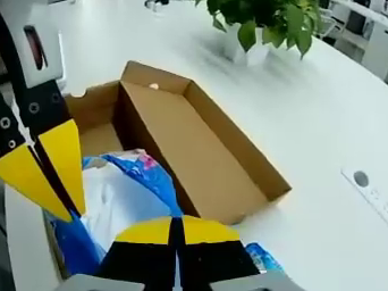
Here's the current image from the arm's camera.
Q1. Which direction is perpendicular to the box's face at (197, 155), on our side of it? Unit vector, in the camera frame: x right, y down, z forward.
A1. (0.54, -0.73, -0.41)

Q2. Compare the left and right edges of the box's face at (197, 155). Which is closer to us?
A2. the left edge

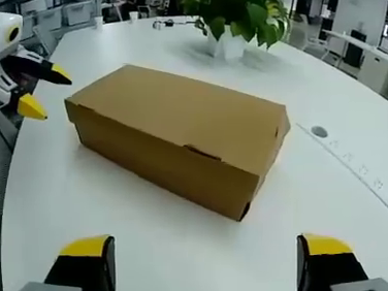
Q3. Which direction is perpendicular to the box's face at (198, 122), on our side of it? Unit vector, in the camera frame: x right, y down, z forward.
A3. (0.03, -0.75, -0.66)

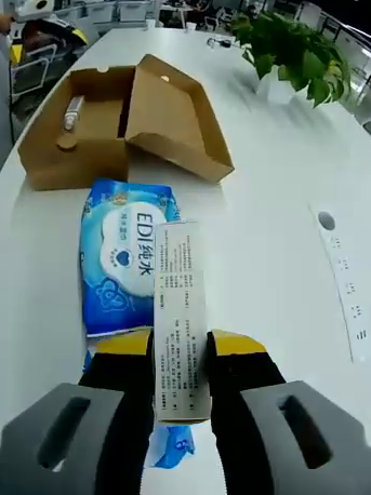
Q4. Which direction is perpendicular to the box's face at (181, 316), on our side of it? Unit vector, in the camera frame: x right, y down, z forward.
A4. (-0.05, -0.45, -0.89)

